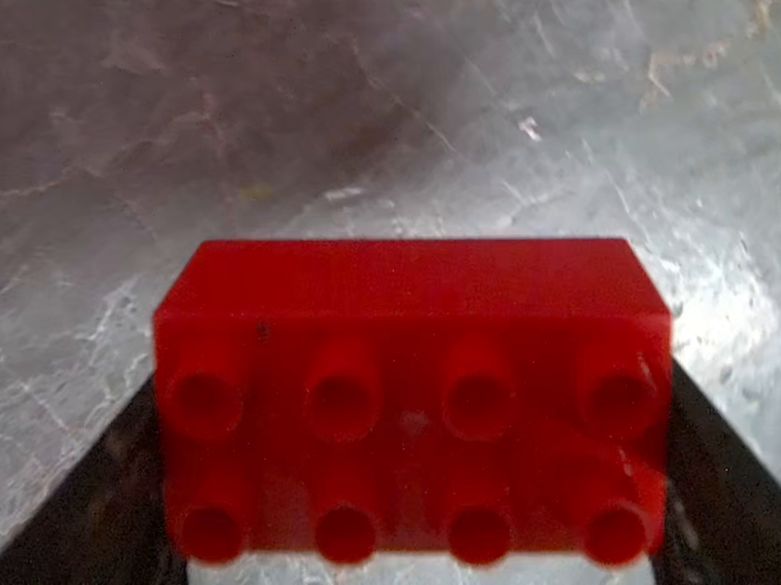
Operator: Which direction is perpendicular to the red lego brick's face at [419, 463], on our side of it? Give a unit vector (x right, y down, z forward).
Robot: (-0.07, 0.41, -0.91)
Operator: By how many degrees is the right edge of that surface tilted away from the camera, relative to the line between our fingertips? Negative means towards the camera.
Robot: -2
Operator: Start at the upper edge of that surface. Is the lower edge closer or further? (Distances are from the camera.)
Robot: further
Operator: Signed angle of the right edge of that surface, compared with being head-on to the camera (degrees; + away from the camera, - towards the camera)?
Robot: -2
